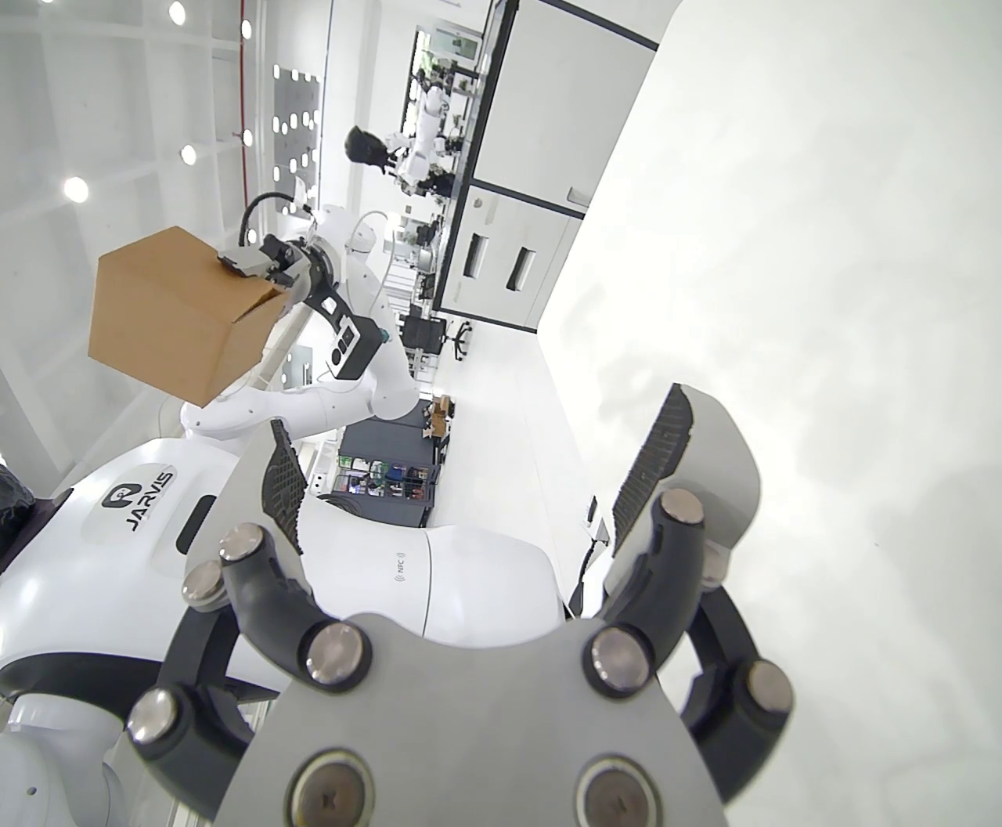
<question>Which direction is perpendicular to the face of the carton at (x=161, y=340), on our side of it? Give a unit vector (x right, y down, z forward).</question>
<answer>(0.08, 0.61, -0.79)</answer>
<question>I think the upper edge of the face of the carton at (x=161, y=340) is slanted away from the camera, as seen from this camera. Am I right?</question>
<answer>No</answer>
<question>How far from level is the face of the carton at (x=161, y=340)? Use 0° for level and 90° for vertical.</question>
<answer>86 deg</answer>
